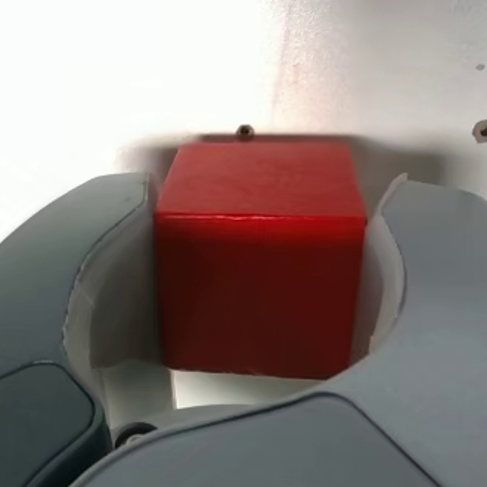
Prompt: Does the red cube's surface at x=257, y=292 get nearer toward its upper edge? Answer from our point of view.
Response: yes

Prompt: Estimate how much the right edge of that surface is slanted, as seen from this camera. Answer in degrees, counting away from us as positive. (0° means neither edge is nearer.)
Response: -2

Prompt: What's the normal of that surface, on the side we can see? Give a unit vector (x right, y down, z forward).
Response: [-0.05, 0.44, -0.90]

